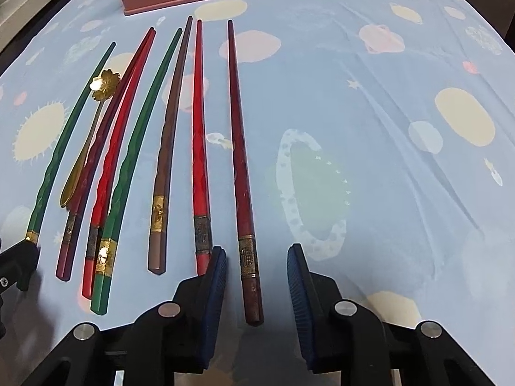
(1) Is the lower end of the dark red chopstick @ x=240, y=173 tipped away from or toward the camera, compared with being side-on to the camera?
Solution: Toward
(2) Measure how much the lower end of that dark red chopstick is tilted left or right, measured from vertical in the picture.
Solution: 4° right
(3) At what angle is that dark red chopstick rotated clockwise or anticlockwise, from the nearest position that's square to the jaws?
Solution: 8° anticlockwise
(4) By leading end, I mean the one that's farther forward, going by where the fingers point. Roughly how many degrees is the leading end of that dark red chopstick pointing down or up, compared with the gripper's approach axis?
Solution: 46° up
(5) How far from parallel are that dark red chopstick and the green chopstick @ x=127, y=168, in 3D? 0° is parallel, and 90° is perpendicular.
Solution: 7°
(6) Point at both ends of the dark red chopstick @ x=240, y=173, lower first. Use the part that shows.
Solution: x=254, y=326 and x=230, y=20
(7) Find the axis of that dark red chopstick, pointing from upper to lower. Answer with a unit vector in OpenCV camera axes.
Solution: x=0.10, y=0.88, z=-0.47
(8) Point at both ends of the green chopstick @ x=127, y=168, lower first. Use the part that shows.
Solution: x=97, y=314 and x=181, y=28
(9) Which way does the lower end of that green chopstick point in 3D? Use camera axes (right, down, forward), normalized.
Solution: x=-0.03, y=0.88, z=-0.47
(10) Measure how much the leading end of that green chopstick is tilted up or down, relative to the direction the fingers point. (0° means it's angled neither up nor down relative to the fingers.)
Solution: 46° up
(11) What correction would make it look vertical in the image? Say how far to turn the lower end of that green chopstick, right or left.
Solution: Turn it 16° right
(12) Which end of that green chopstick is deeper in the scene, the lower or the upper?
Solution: Upper
